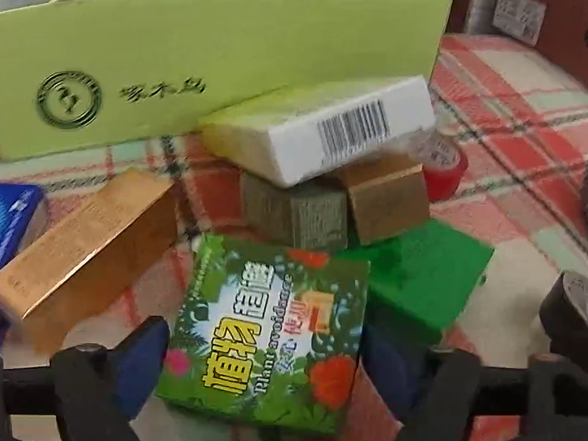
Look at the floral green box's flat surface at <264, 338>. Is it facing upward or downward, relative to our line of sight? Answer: Upward
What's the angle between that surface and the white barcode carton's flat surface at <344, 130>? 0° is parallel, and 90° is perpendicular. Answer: 43°
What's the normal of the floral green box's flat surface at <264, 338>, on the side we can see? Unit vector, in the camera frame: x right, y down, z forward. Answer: (0.00, -0.45, -0.89)
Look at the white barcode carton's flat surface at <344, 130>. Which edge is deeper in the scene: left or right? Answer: The right edge
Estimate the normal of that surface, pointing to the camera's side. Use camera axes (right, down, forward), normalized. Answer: (0.37, 0.19, -0.91)
